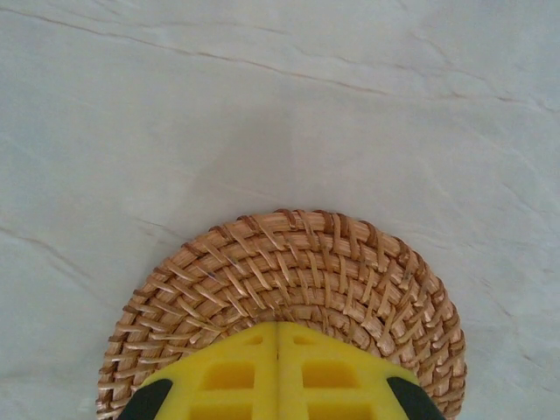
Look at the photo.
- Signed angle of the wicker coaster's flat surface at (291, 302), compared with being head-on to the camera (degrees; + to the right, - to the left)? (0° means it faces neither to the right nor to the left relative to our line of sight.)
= 10
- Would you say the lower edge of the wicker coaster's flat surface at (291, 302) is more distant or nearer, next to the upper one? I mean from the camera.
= More distant
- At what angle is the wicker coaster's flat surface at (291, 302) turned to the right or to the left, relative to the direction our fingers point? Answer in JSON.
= {"direction": "right", "degrees": 6}
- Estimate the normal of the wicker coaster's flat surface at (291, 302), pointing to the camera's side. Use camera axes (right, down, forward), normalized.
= x=0.12, y=0.19, z=-0.97
